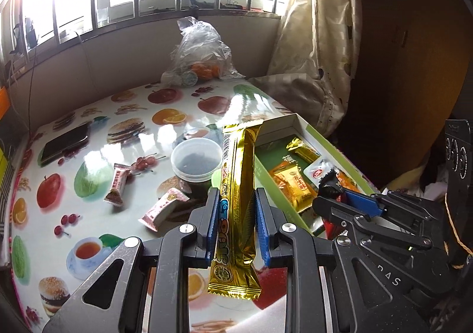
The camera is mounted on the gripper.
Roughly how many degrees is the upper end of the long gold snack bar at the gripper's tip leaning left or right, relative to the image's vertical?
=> right by 3°
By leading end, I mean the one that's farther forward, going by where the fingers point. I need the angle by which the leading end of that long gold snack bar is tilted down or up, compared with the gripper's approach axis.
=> up by 47°
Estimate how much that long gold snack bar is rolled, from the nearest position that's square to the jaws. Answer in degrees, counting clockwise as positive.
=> 4
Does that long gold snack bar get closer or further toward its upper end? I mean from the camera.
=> further
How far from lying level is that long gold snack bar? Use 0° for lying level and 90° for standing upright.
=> 18°
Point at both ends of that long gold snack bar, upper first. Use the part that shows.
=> <240, 119> and <230, 298>
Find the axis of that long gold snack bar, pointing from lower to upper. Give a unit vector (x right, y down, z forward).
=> (0.05, -0.93, 0.36)
